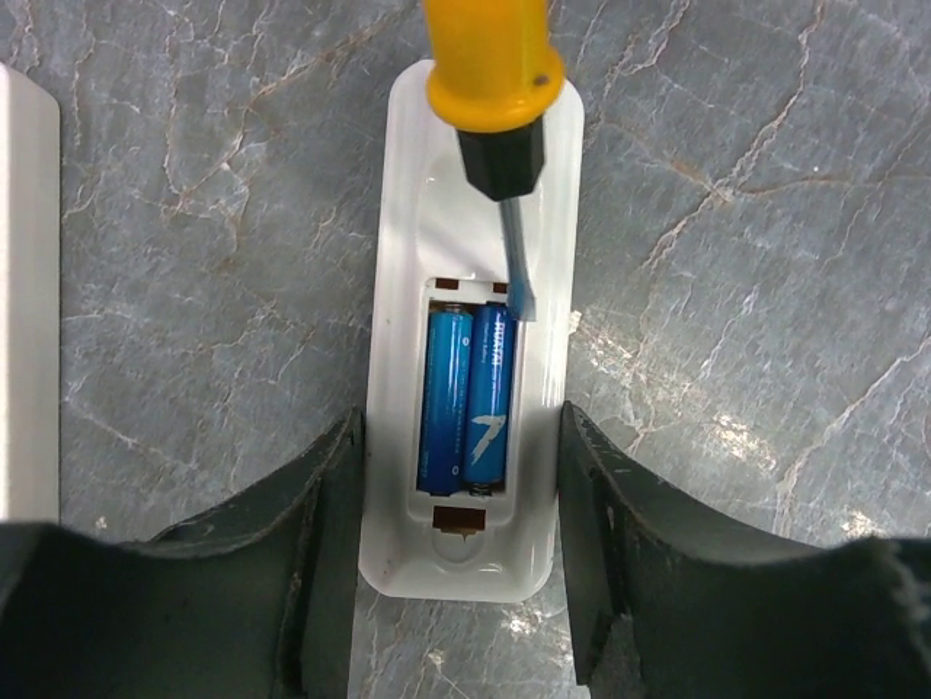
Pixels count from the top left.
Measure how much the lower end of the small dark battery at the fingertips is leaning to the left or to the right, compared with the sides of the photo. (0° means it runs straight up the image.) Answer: 4 degrees left
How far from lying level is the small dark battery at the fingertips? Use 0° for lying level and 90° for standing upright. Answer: 0 degrees
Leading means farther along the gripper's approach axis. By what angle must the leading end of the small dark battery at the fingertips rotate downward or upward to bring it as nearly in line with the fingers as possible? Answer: turn it 40 degrees down
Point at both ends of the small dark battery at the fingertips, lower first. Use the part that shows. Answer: x=437, y=494 and x=451, y=304
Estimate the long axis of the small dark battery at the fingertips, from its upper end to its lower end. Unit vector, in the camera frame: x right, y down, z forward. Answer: (-0.07, 1.00, -0.01)
